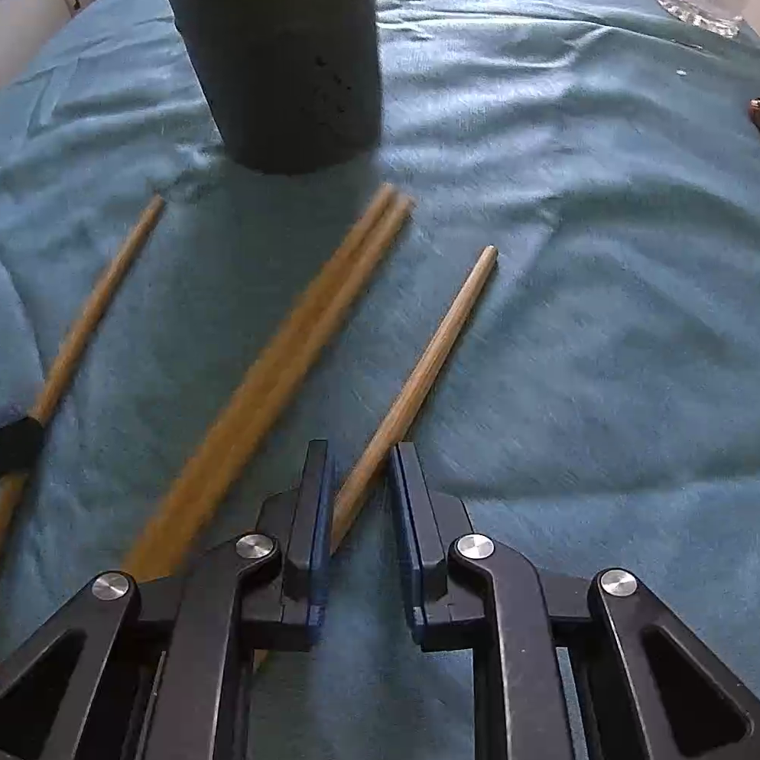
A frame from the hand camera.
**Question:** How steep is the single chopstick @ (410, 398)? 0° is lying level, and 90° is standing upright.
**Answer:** 2°.

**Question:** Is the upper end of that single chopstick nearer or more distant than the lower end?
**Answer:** More distant.

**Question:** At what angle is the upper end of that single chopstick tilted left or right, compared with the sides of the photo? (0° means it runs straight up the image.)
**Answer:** 30° right.

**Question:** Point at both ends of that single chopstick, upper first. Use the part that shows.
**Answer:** (494, 247) and (320, 545)

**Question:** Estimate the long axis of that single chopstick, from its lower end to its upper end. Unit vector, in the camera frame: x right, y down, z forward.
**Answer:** (0.50, -0.81, 0.31)

